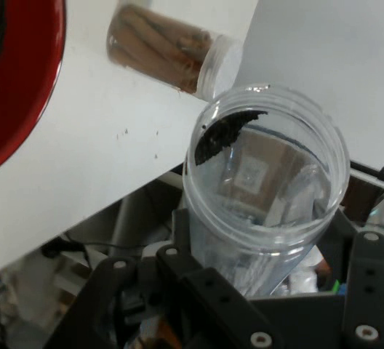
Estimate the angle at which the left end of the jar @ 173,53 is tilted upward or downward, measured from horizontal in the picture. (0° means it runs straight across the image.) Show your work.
Ends: left 109,26; right 234,80
Result: 23 degrees upward.
